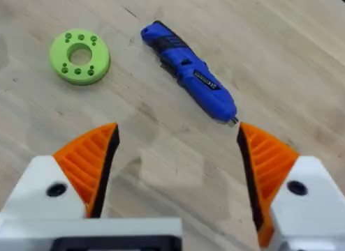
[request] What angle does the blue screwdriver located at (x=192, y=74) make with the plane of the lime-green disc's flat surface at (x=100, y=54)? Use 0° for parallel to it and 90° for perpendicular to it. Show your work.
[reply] Ends: upper (x=148, y=24); lower (x=235, y=123)
Axis, lower to upper (right, down, forward): x=-0.65, y=-0.76, z=0.06
Other normal: x=0.18, y=-0.18, z=-0.97
Result: 2 deg
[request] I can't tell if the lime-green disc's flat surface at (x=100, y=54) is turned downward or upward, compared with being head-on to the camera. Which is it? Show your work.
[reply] Normal (right, down, forward): x=0.18, y=-0.18, z=-0.97
Result: upward
